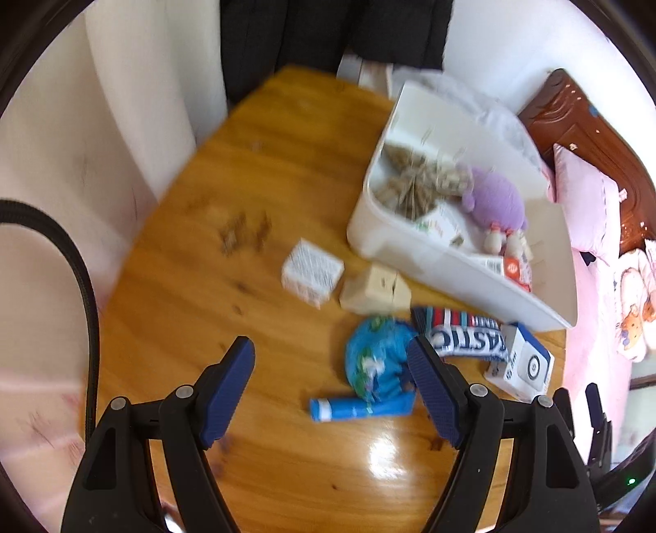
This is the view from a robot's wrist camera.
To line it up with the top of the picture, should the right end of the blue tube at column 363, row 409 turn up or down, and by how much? turn it down by 2 degrees
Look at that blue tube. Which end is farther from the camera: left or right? right
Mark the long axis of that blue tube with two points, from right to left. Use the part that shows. column 416, row 406 and column 309, row 409
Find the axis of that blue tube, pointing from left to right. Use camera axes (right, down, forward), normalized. (0.98, 0.13, 0.17)
